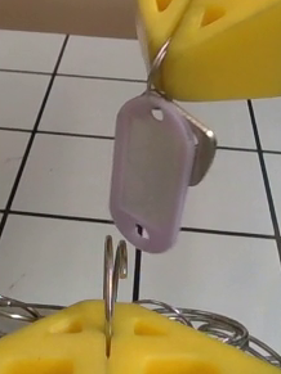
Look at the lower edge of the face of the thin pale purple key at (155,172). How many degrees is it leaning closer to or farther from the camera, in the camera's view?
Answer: Farther from the camera by 20 degrees
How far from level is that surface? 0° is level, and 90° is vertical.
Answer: 74 degrees
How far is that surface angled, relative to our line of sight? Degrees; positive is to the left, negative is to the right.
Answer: 30
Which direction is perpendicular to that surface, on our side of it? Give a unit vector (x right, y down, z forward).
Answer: x=-0.49, y=0.32, z=-0.81
